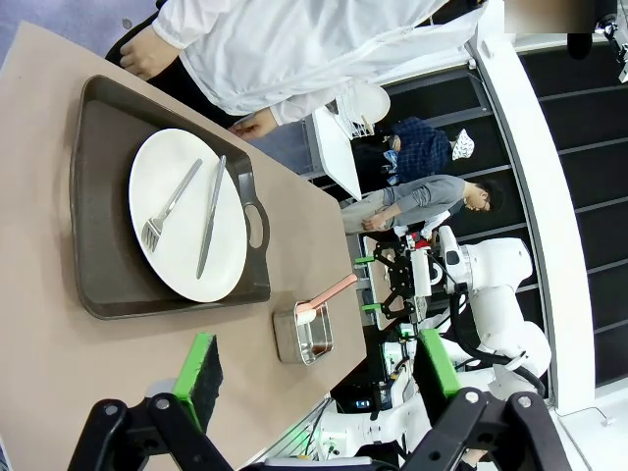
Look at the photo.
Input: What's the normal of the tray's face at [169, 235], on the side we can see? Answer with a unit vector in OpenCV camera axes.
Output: x=0.89, y=-0.22, z=-0.40
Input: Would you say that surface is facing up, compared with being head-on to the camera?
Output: yes
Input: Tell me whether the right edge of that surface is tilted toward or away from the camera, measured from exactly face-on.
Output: away
